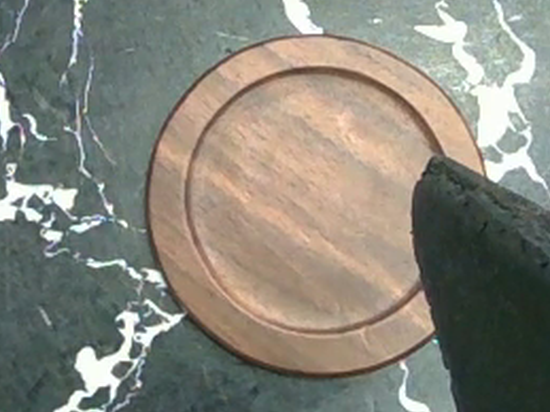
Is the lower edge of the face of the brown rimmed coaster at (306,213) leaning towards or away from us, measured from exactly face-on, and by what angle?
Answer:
5° towards.
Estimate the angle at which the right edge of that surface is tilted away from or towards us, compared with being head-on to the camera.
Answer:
6° away.
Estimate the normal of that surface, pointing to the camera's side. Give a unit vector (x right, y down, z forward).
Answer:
[0.07, -0.10, -0.99]
